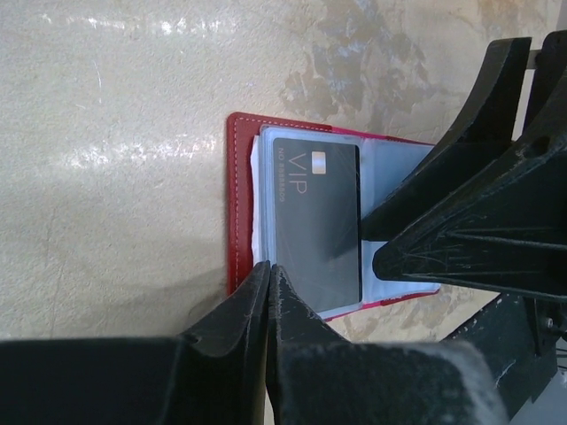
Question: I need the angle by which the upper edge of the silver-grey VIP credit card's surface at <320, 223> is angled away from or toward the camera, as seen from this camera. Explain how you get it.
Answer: Normal (right, down, forward): (0.52, 0.00, -0.85)
Result: Toward the camera by 2 degrees

